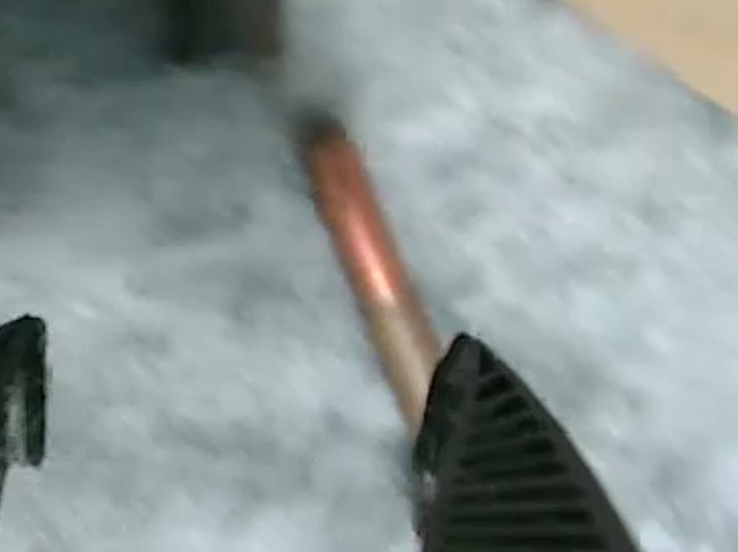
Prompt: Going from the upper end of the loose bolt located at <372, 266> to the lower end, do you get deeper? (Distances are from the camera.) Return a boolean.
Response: True

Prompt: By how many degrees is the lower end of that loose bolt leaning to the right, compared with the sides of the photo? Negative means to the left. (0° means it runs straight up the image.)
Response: 22

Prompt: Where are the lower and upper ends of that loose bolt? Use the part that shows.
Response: <437, 426> and <313, 116>

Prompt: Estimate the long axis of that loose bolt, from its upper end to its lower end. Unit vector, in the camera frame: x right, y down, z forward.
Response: x=0.33, y=0.90, z=0.27

